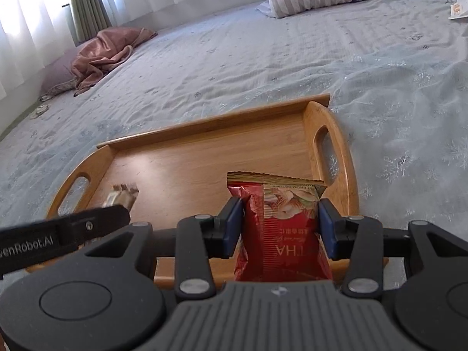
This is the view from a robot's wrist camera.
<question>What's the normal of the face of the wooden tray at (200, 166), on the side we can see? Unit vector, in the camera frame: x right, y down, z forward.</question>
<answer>[-0.31, -0.72, -0.63]</answer>
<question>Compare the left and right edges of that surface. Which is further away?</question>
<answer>Left.</answer>
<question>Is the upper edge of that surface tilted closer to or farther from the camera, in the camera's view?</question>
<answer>Farther.</answer>
